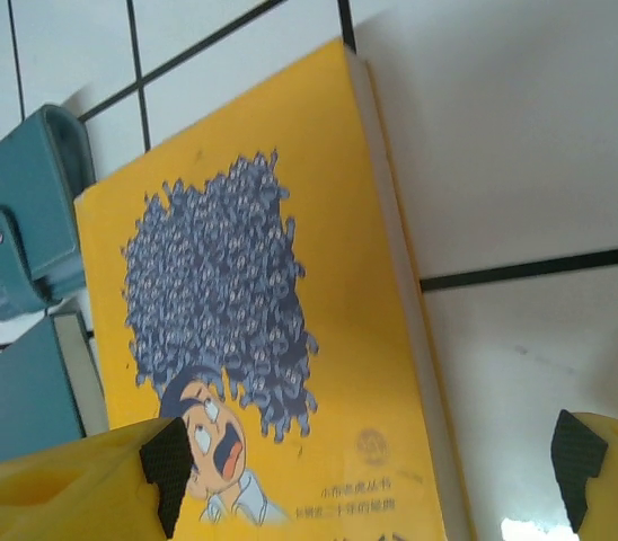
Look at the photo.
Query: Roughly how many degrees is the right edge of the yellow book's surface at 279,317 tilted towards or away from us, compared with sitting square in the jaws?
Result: 30° towards us.
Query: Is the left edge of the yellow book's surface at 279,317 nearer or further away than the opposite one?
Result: Further away.
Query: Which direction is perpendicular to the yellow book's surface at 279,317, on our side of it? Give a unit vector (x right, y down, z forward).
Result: [-0.61, 0.03, -0.79]
